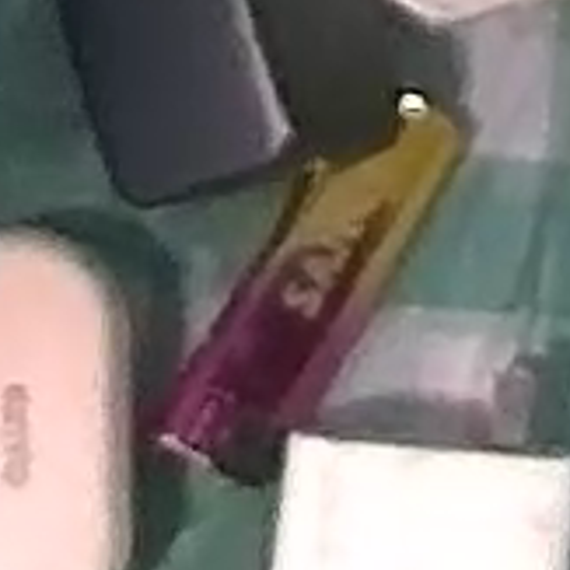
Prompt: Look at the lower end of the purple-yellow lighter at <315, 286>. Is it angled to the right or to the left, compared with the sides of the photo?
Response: left

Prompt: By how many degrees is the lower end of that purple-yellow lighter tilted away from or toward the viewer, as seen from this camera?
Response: 1° toward

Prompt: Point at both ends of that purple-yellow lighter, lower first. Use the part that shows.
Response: <191, 465> and <436, 102>

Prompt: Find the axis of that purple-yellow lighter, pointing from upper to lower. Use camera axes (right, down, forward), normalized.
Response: [-0.54, 0.84, 0.00]

